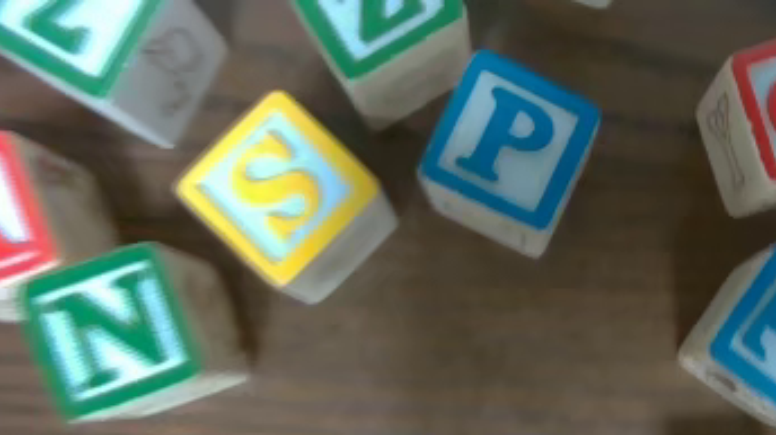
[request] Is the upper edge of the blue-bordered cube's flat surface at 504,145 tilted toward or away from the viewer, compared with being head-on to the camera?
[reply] away
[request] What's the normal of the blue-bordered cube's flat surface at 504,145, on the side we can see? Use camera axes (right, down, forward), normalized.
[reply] [-0.16, -0.24, -0.96]
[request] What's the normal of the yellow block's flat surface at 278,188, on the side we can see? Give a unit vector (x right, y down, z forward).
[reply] [-0.15, -0.23, -0.96]
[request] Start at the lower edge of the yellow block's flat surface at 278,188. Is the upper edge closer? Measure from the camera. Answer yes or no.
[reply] no
